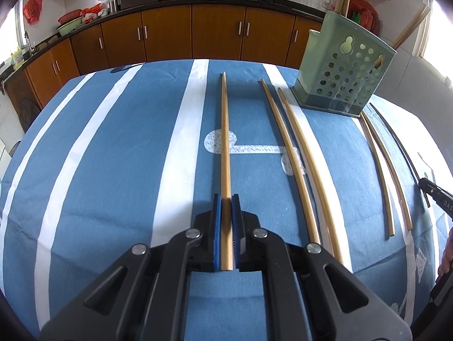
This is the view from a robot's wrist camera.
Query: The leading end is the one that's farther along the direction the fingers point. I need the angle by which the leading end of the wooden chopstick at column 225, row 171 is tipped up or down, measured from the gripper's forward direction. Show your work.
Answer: Ends: upper column 224, row 72; lower column 227, row 270
Axis, lower to upper (right, down, forward): (-0.02, -0.82, 0.58)
Fingers: (-0.01, -0.34, 0.94)
Result: Up by 35°.
